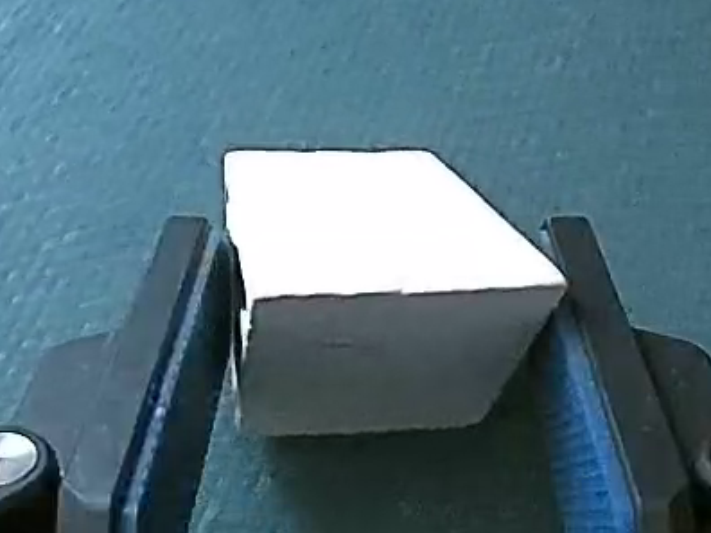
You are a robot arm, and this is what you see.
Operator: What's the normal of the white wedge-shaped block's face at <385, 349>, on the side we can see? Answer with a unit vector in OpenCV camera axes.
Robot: (0.02, 0.79, -0.61)
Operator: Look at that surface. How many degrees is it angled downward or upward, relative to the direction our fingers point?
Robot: 21° down
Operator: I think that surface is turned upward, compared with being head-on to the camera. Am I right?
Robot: No
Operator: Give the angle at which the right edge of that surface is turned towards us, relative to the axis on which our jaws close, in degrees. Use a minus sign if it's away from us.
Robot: -2
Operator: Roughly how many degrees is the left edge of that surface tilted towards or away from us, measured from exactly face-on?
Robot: 4° towards
